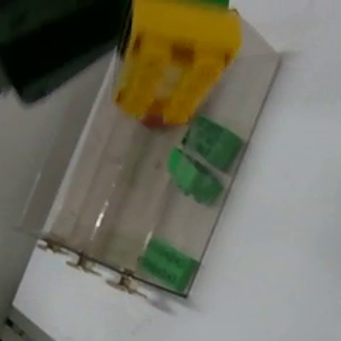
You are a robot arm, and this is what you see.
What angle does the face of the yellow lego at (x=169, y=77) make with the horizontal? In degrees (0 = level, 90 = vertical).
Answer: 83°
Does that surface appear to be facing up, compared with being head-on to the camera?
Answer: Nope
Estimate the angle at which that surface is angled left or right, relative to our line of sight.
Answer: 0°
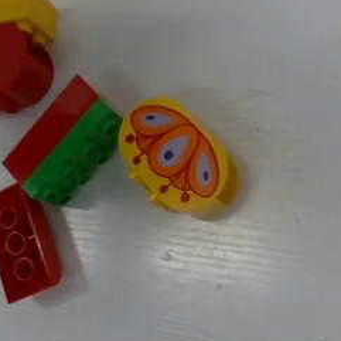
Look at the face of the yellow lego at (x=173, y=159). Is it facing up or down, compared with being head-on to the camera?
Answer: Up
